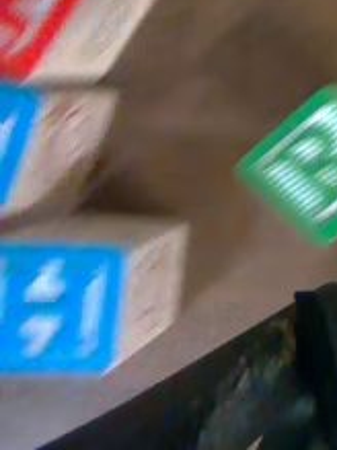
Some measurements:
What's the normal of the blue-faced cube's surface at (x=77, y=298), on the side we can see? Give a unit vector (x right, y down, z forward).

(-0.39, 0.17, -0.90)

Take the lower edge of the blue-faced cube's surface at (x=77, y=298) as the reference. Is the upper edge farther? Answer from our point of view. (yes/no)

no

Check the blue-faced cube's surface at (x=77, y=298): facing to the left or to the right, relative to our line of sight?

to the left

